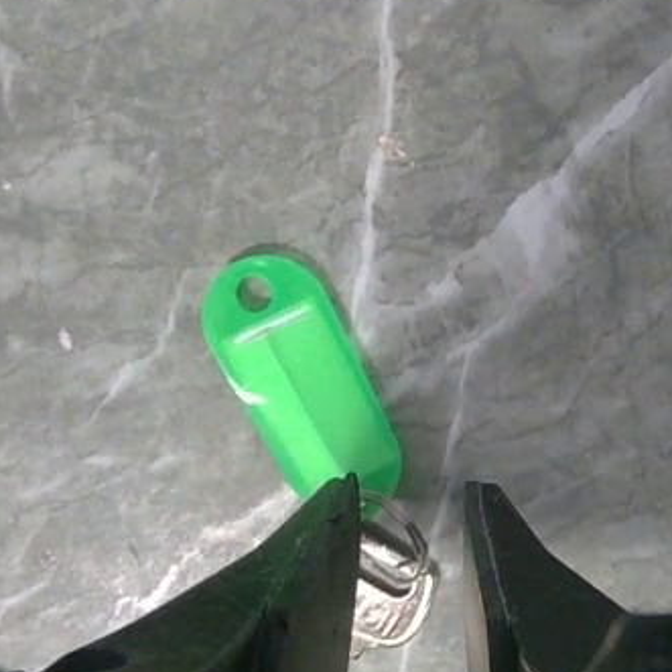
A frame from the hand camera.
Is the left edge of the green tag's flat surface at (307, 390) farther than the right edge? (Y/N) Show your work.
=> Normal (right, down, forward): [-0.18, 0.21, -0.96]
Result: Y
